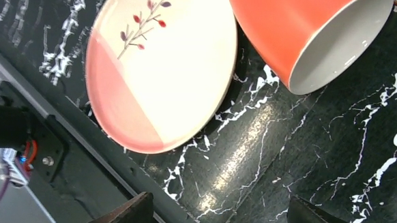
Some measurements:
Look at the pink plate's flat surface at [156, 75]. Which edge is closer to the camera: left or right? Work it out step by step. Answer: Normal (right, down, forward): (-0.51, -0.14, -0.85)
Result: Right.
